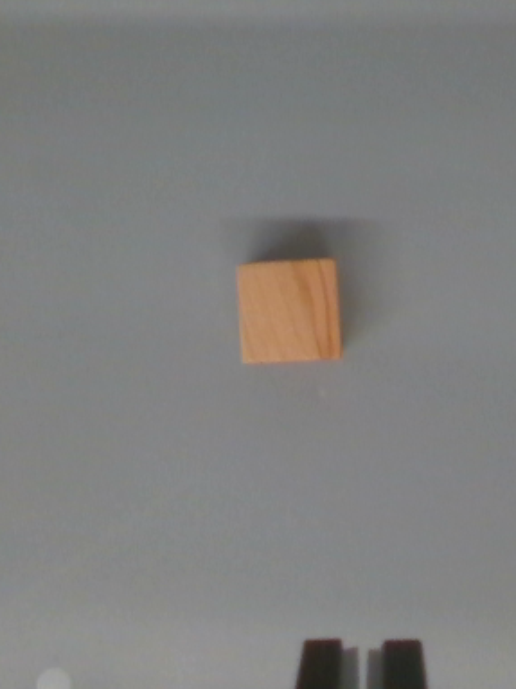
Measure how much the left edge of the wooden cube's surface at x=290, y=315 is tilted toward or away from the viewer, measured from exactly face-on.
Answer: 2 degrees away
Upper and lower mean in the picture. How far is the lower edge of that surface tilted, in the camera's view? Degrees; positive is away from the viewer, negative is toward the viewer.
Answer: 0
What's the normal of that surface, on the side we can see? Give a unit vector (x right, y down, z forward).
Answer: (-0.06, 0.02, -1.00)
